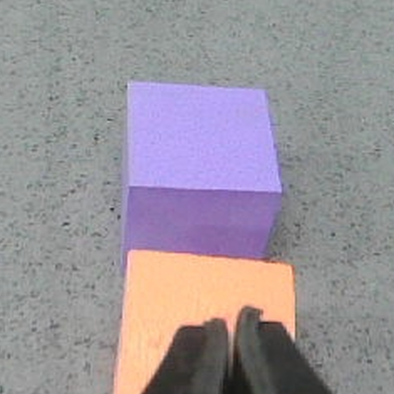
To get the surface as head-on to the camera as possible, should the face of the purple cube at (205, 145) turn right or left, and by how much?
Turn it 9° left.
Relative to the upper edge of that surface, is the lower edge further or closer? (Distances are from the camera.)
Closer.
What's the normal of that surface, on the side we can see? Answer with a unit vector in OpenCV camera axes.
[0.11, -0.65, -0.75]
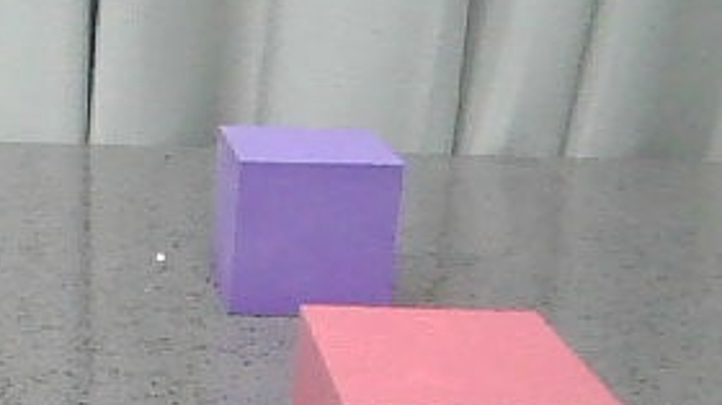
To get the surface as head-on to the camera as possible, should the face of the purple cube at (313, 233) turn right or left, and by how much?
Turn it 11° left.
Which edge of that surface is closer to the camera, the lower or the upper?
Upper.
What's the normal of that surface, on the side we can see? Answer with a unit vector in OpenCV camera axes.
[0.22, 0.29, -0.93]
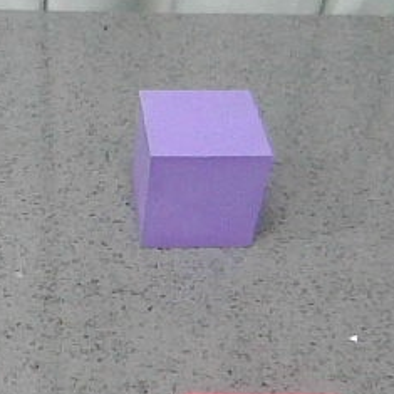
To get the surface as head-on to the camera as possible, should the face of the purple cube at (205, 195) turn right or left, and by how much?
Turn it 11° left.
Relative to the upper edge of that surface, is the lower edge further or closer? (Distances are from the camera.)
Further.
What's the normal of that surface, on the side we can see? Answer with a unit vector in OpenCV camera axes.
[0.14, 0.61, -0.78]
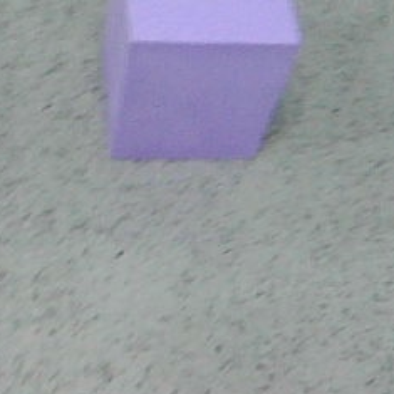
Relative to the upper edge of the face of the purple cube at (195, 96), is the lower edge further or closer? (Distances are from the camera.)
Further.
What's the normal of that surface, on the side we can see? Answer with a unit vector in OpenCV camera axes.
[0.13, 0.79, -0.60]
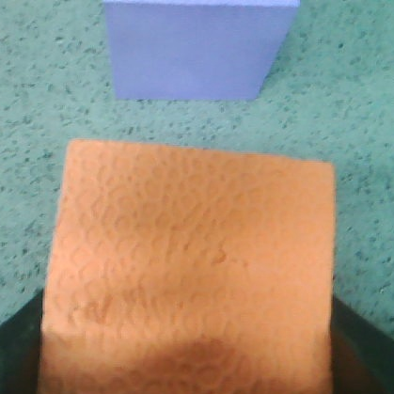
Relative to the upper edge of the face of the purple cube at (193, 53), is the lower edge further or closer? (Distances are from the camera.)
Further.
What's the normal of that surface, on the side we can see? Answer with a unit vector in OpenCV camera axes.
[0.03, 0.96, -0.27]
